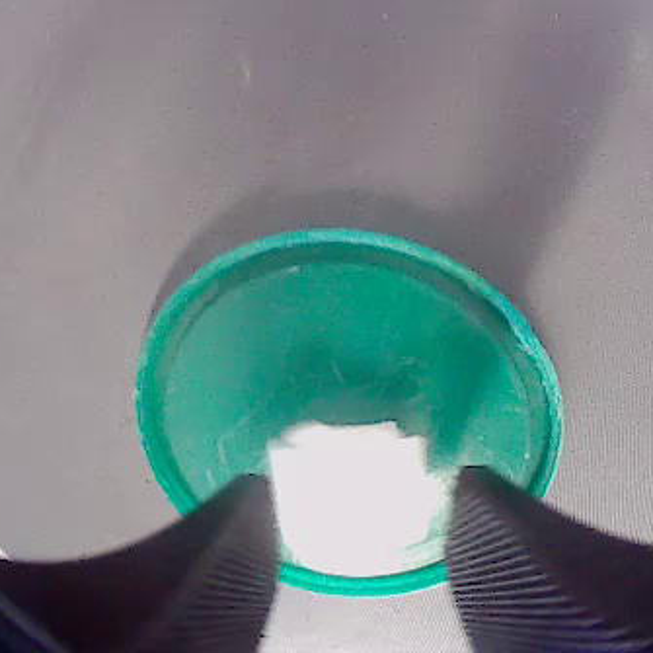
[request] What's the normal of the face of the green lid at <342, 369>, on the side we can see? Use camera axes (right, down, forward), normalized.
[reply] (-0.14, 0.20, -0.97)
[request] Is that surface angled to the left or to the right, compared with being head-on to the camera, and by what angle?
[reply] 7 degrees left.
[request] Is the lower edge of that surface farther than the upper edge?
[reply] Yes.
